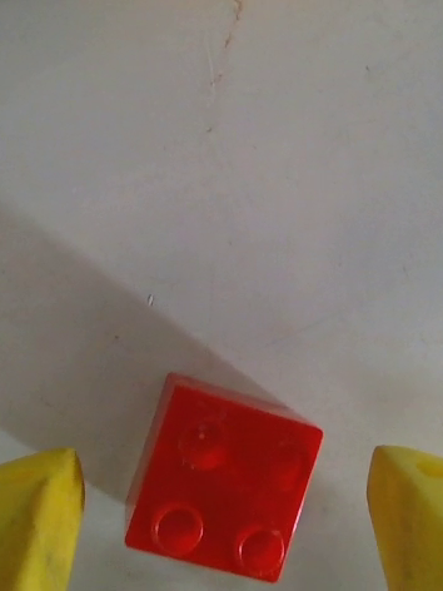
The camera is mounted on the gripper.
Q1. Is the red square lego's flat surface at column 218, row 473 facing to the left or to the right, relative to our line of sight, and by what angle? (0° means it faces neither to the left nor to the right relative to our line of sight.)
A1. Right by 8°

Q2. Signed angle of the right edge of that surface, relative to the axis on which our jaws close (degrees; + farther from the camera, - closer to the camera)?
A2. 8

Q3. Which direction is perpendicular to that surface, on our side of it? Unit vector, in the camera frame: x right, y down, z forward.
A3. (0.13, -0.05, -0.99)

